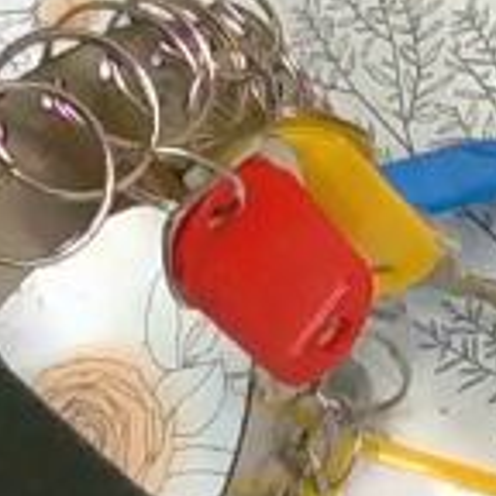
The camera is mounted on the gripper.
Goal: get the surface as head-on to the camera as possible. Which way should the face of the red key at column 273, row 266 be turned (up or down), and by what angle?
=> Turn it 35 degrees up
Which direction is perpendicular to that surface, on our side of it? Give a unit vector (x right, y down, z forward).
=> [0.35, 0.52, -0.78]
